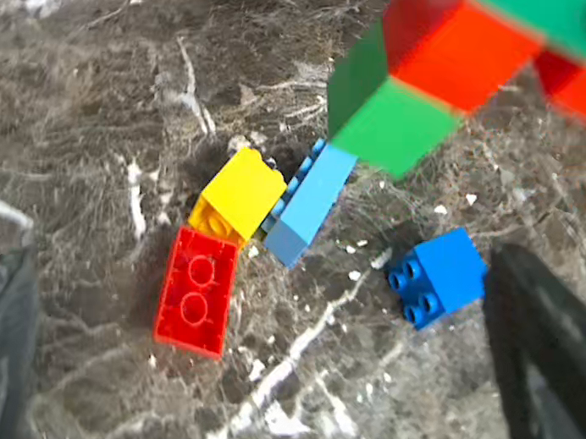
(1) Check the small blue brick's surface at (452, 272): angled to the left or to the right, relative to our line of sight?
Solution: right
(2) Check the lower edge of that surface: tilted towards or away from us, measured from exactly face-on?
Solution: towards
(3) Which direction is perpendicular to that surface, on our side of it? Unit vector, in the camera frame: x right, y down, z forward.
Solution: [0.35, -0.40, -0.85]
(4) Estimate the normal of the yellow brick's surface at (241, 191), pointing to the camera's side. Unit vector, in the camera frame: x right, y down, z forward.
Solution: [0.35, -0.41, -0.84]
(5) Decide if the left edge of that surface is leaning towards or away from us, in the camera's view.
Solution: towards
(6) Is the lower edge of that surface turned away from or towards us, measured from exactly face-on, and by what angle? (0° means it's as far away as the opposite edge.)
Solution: towards by 28°
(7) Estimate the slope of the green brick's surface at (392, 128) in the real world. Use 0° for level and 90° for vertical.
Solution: 85°
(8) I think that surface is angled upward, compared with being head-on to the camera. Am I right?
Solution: no
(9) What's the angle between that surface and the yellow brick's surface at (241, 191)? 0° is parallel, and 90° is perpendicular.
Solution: 86°
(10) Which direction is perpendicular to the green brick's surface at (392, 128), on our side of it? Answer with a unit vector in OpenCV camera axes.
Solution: [-0.09, 0.84, -0.54]
